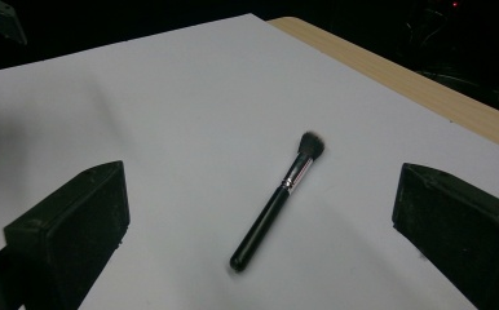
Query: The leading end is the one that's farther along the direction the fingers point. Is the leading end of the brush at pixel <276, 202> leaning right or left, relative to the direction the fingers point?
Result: right
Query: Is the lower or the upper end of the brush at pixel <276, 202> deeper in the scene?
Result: upper
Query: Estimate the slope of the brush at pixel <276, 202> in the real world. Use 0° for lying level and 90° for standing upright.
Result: 0 deg
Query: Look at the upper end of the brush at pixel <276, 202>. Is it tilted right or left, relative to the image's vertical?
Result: right
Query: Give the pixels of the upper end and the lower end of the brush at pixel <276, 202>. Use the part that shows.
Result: <318, 136> and <233, 270>
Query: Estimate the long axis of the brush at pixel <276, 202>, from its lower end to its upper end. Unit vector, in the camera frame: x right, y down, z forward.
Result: x=0.50, y=-0.60, z=0.62
